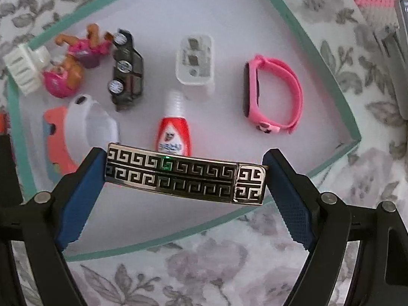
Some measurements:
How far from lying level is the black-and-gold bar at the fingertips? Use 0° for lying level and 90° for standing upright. 2°.
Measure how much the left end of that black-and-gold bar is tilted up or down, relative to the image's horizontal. Up by 9°.
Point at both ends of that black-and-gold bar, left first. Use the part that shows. column 102, row 161 and column 265, row 186
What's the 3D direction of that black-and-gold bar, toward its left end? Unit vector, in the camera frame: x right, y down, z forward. x=-0.99, y=-0.13, z=0.04
